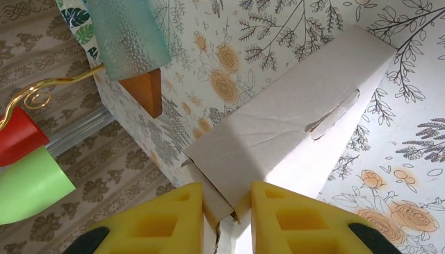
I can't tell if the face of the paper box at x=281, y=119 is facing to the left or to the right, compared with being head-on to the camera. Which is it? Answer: Right
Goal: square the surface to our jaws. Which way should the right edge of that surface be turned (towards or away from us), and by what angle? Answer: Turn it towards us by 6 degrees
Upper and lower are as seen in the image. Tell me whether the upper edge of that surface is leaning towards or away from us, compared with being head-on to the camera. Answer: Away
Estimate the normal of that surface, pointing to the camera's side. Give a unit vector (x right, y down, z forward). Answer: (0.09, -0.49, -0.87)
